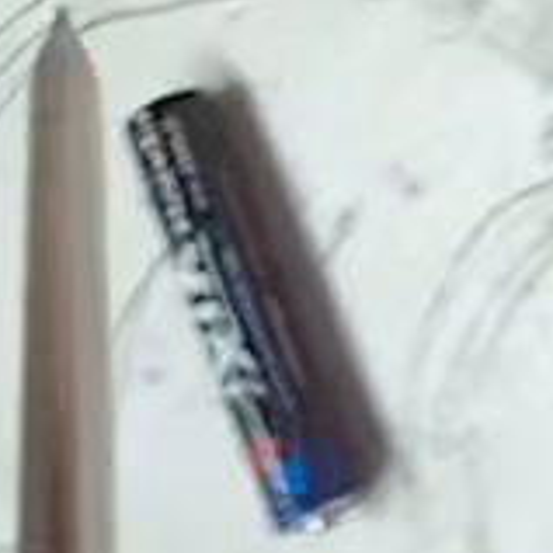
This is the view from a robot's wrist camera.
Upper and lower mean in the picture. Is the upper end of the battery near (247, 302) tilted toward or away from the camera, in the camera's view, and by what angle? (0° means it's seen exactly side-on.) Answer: 14 degrees away from the camera.
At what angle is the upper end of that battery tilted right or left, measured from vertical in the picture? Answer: 21 degrees left.
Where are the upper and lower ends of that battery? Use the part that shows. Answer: (166, 95) and (332, 519)
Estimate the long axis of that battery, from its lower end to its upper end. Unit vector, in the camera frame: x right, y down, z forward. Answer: [-0.38, -0.89, 0.24]
